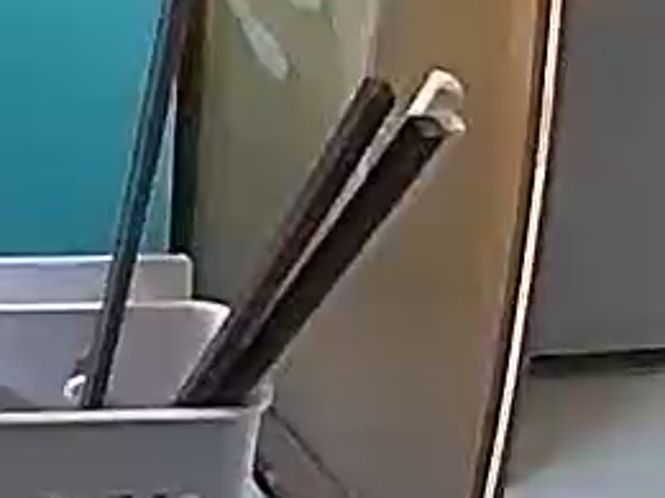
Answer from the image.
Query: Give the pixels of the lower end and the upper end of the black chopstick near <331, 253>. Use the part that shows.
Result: <197, 419> and <459, 82>
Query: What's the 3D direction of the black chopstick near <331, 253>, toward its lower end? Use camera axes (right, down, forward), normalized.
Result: x=-0.54, y=0.67, z=0.52
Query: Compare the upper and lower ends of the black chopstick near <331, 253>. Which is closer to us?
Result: the upper end
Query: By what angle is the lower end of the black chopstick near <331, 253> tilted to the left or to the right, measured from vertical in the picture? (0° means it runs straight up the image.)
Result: 38 deg to the left
